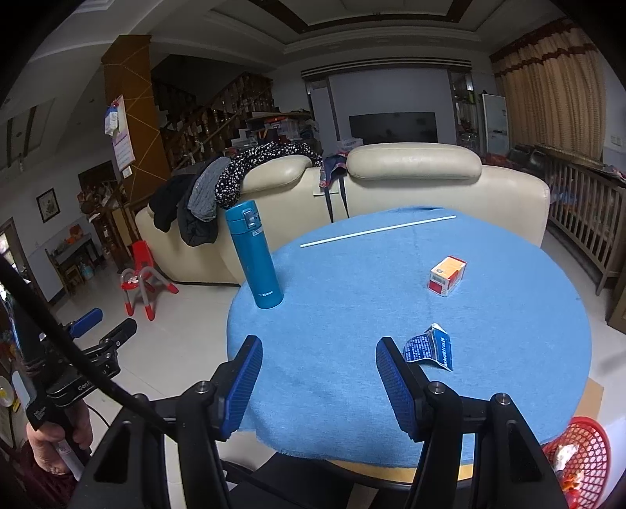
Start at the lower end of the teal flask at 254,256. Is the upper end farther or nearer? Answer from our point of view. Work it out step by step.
Ends: upper 238,203; lower 271,307
Axis, lower to upper (right, down, forward): x=-0.16, y=-0.86, z=-0.49
Result: Nearer.
